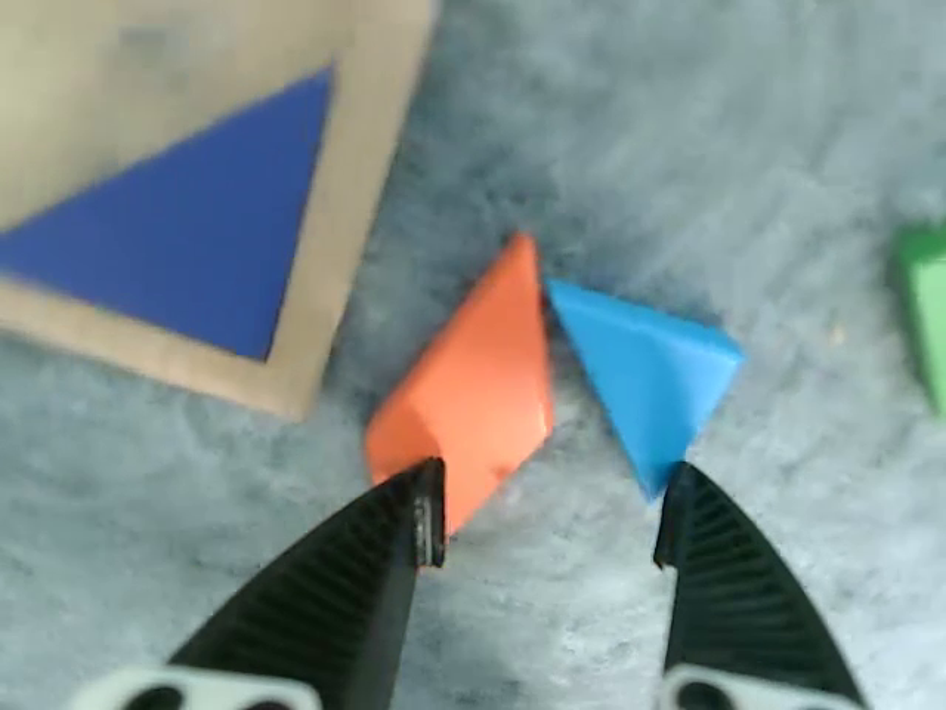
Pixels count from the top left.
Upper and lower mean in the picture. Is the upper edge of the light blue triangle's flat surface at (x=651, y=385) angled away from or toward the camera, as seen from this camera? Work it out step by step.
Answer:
Normal (right, down, forward): x=-0.07, y=0.50, z=-0.86
Result: Toward
